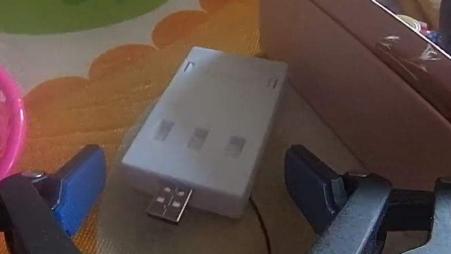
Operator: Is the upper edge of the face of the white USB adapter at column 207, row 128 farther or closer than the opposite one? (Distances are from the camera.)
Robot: Farther.
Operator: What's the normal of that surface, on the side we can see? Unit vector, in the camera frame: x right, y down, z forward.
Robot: (0.02, -0.66, -0.75)
